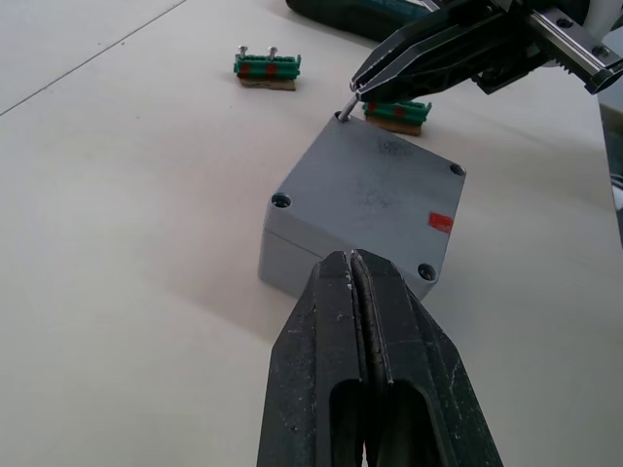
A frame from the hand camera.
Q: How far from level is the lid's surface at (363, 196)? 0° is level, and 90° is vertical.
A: 1°
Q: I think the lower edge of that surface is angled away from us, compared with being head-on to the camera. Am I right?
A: no
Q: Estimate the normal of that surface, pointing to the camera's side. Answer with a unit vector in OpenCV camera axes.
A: [0.20, -0.56, -0.81]
